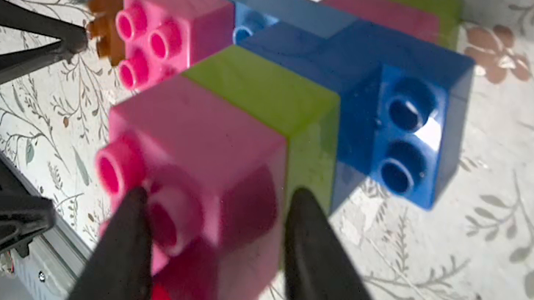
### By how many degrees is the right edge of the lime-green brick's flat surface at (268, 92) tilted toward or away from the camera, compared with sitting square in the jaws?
Away by 1 deg.

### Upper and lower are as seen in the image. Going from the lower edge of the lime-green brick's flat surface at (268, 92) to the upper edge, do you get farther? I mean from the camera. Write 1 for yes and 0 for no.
1

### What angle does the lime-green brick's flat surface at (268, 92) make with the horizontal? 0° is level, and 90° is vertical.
89 deg.

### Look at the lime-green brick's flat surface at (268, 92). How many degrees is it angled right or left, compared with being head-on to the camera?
Right by 7 deg.

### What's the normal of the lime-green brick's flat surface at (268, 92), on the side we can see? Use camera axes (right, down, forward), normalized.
(0.06, -0.79, -0.61)

